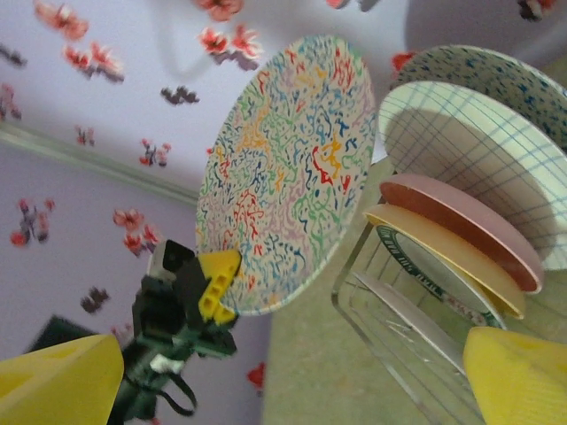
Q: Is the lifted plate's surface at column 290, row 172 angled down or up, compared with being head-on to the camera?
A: up
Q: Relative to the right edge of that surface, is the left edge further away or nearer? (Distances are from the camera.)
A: further away
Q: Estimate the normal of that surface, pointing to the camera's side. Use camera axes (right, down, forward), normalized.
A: (-0.78, -0.23, -0.58)
